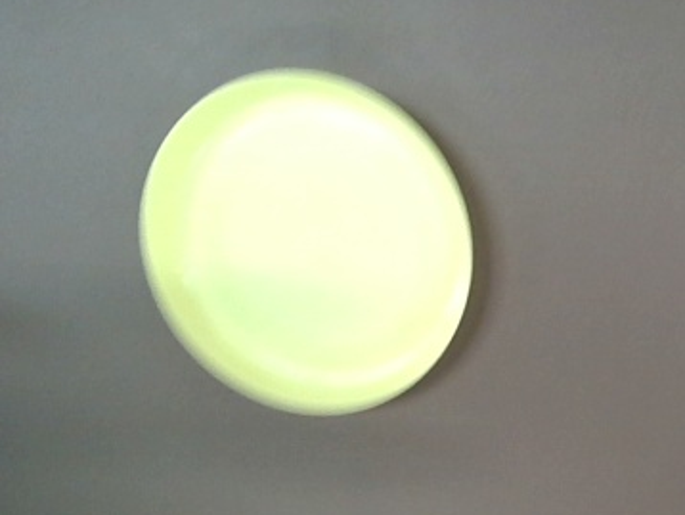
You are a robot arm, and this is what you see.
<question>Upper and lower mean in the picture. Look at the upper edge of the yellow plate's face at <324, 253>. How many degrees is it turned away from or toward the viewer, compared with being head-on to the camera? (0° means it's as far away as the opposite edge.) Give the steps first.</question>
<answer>Normal (right, down, forward): (-0.37, 0.13, -0.92)
Result: 8° toward the viewer</answer>
